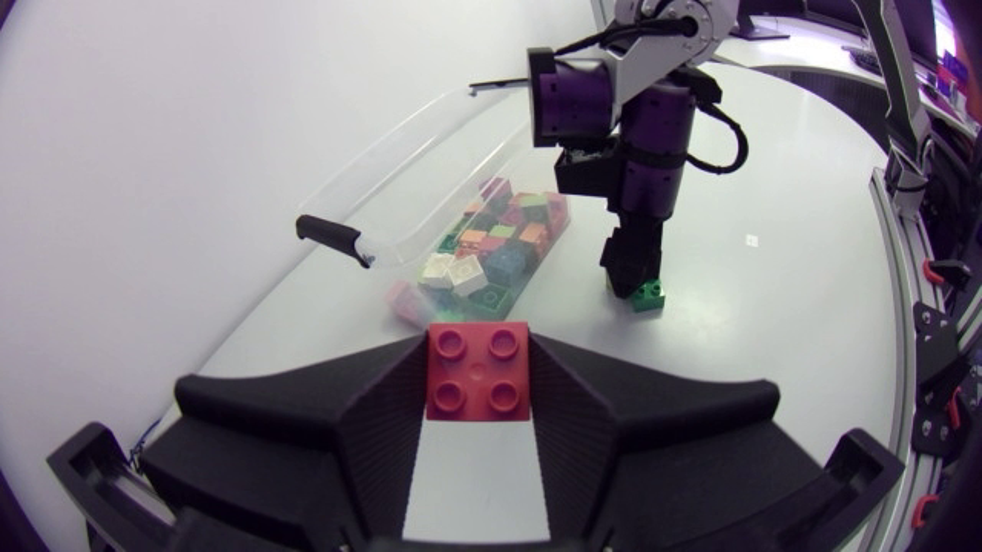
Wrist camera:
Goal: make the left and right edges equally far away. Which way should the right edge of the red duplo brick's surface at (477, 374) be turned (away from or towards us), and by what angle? turn it 3° away from us
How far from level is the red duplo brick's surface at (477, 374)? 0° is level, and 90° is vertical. 29°
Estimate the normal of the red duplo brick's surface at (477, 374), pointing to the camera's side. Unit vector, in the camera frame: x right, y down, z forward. (-0.02, -0.31, -0.95)
